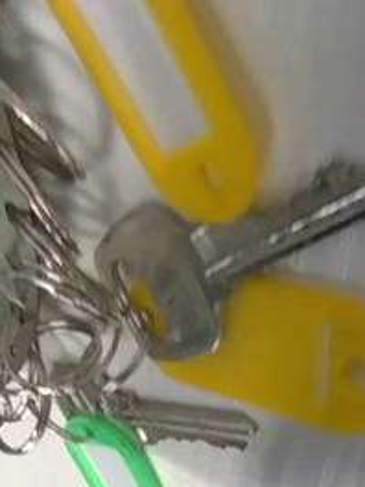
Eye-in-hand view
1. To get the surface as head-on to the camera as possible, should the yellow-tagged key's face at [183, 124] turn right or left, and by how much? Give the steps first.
Normal (right, down, forward): (-0.58, 0.47, -0.67)
Result: turn it 38 degrees right
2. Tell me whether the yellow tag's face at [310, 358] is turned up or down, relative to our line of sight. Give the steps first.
Normal (right, down, forward): (-0.58, 0.47, -0.67)
Result: down
